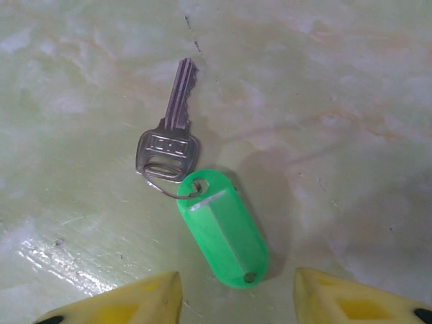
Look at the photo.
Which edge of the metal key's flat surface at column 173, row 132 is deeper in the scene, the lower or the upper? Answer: Upper
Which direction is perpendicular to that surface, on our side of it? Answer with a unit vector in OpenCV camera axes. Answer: (-0.06, -0.19, -0.98)
